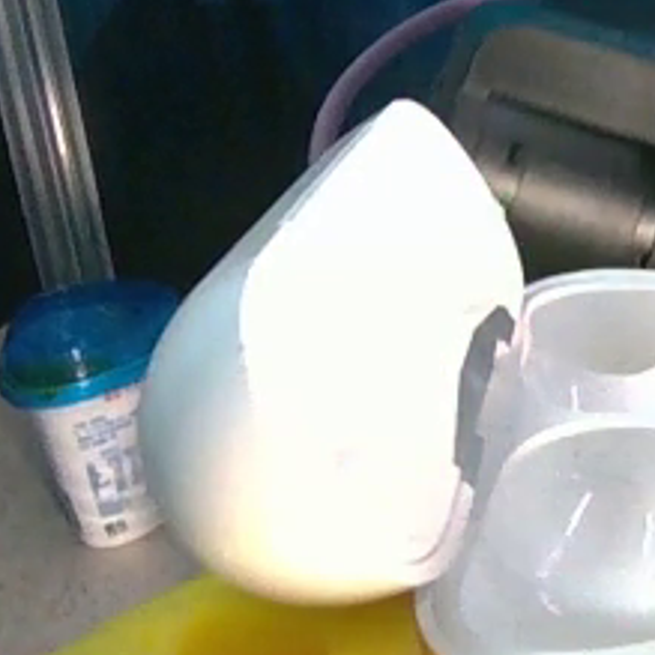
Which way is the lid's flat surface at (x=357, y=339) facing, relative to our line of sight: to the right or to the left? Right.
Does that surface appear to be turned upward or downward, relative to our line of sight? Up.
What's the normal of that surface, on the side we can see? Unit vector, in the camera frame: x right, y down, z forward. (0.68, -0.39, -0.62)
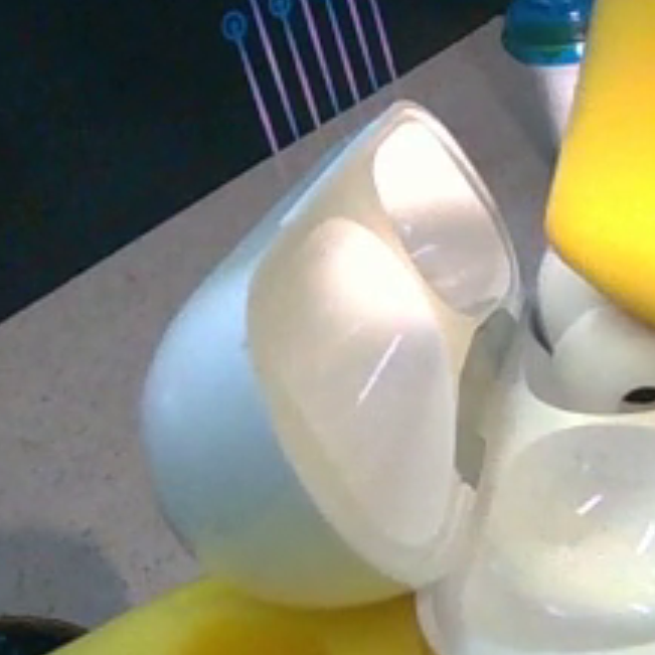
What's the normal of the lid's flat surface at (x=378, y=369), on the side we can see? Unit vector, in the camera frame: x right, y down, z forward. (0.76, -0.49, -0.43)
